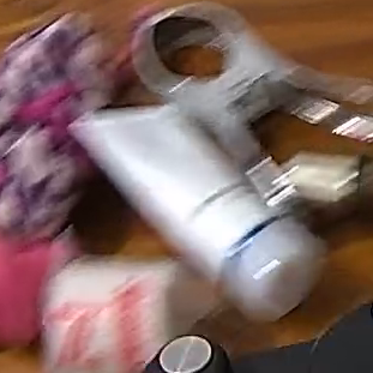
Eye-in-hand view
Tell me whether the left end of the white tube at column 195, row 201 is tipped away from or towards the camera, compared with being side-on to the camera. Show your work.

Ends: left column 93, row 98; right column 306, row 296
Axis, right to left (right, down, forward): (-0.60, -0.52, 0.61)
Result: Away.

